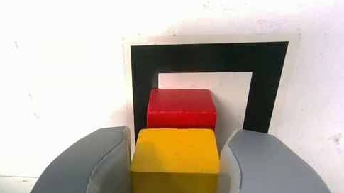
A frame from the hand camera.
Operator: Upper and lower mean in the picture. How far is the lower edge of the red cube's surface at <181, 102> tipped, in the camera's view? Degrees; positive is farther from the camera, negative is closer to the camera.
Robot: -68
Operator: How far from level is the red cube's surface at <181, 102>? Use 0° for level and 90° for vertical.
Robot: 89 degrees
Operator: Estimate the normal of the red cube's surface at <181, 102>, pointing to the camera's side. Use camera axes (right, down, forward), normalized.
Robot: [0.03, -0.93, -0.36]
